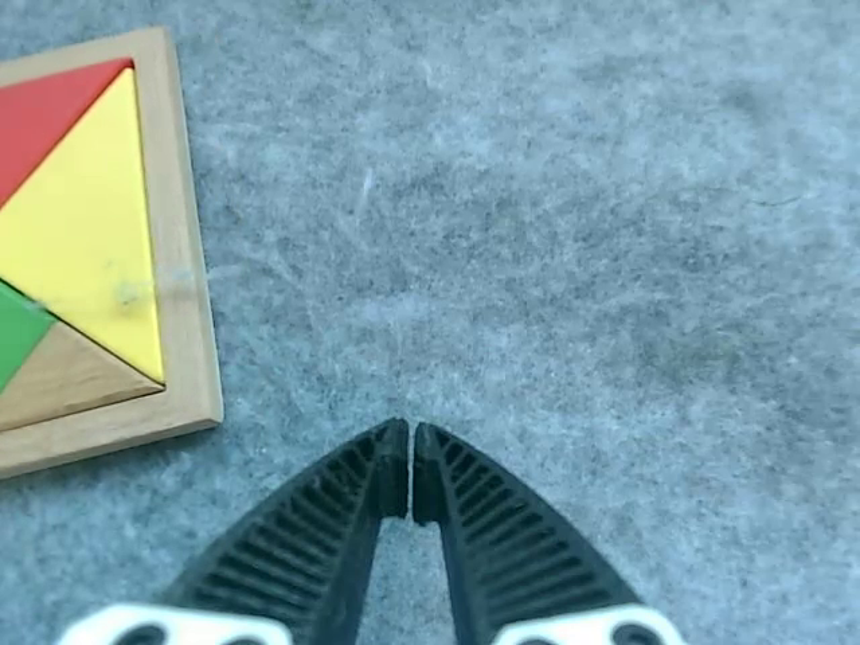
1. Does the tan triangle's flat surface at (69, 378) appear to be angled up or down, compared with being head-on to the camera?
Up.
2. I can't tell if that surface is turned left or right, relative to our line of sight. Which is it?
Left.
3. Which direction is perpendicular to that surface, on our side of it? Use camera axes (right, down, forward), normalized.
(-0.09, -0.27, -0.96)
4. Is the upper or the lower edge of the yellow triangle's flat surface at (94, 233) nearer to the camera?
Lower.
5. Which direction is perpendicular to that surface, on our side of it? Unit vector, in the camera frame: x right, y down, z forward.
(-0.06, -0.29, -0.95)
